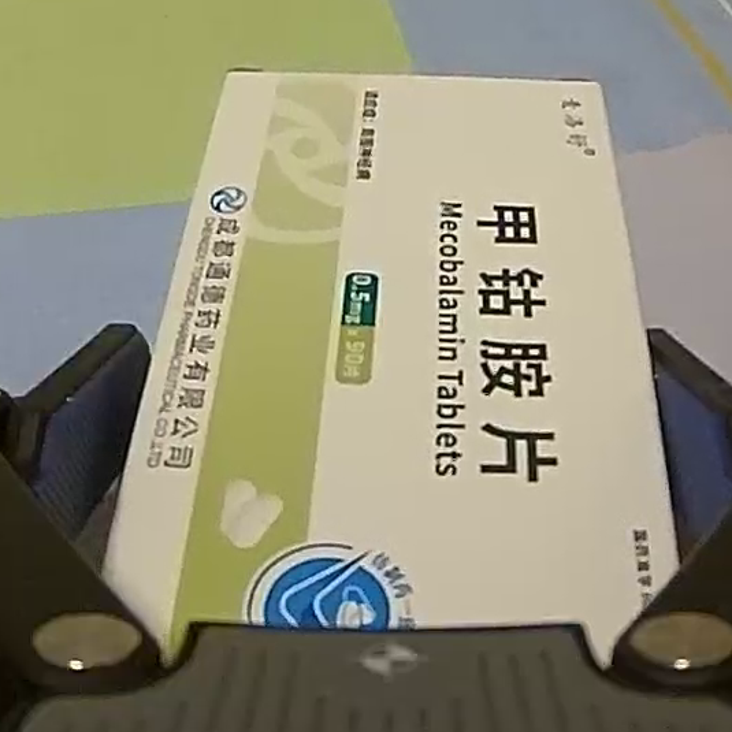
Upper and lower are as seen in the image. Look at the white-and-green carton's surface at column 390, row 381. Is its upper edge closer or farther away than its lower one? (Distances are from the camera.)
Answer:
Farther away
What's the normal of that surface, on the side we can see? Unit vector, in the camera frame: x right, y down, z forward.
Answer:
[-0.01, -0.59, -0.81]
